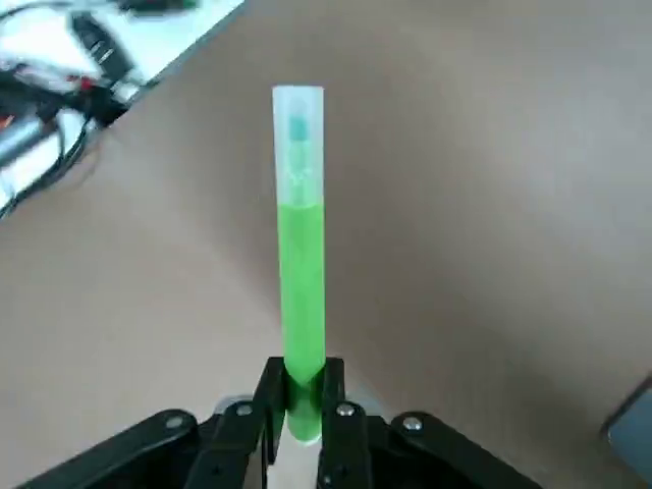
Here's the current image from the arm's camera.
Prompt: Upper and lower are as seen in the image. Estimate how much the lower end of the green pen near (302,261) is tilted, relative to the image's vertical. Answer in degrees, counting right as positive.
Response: 2

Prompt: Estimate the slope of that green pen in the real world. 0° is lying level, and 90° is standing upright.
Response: 20 degrees

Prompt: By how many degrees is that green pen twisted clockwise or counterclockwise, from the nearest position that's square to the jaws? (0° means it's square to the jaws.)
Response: 0 degrees

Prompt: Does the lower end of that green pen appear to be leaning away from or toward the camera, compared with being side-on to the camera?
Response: away from the camera

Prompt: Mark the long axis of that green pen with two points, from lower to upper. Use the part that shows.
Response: (308,441) and (297,86)

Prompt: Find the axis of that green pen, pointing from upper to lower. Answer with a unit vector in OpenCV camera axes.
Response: (0.01, 0.97, 0.26)

